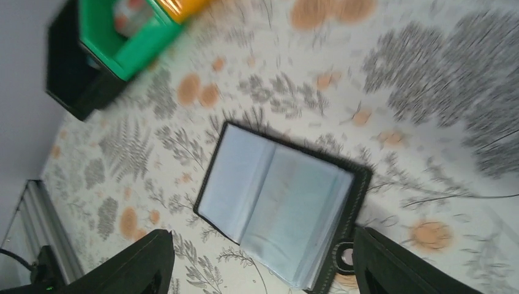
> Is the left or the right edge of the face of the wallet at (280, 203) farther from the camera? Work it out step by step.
Normal (right, down, forward): [-0.57, -0.20, -0.79]
Result: left
